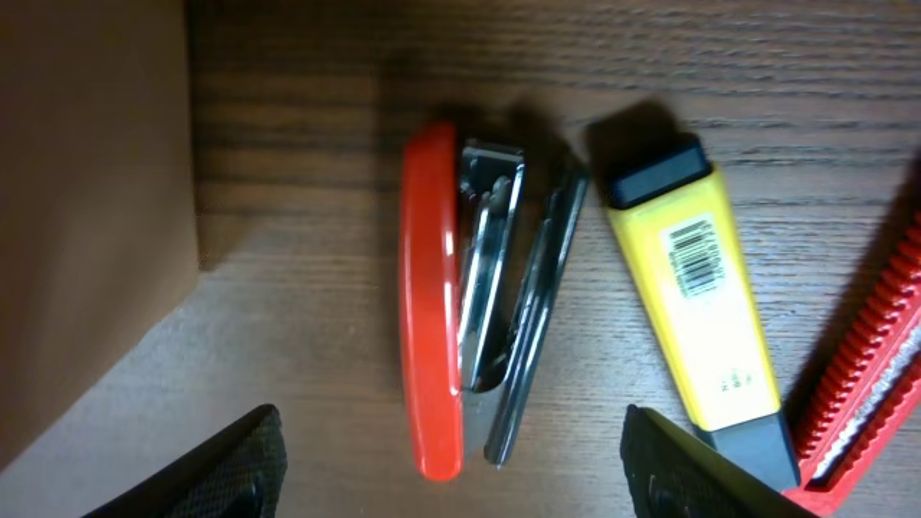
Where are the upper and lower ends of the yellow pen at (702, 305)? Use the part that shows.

(651, 145) and (760, 490)

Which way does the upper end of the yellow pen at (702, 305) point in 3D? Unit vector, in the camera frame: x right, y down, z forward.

(-0.44, -0.81, -0.38)

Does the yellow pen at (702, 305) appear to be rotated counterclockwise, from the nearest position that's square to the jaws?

yes

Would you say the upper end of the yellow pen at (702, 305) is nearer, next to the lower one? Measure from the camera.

yes

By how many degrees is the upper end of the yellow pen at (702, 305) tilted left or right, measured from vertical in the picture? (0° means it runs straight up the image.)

left by 17 deg

